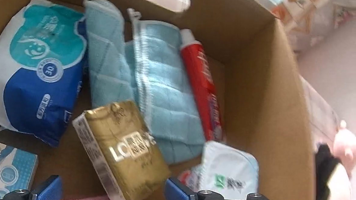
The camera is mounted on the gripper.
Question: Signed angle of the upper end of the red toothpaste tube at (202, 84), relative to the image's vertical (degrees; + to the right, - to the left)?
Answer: -16

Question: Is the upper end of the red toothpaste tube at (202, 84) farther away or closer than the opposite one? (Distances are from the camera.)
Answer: farther away

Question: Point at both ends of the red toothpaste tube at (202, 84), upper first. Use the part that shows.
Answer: (183, 28) and (216, 141)

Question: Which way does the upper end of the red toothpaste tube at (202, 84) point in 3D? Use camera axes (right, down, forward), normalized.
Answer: [-0.23, -0.95, 0.21]

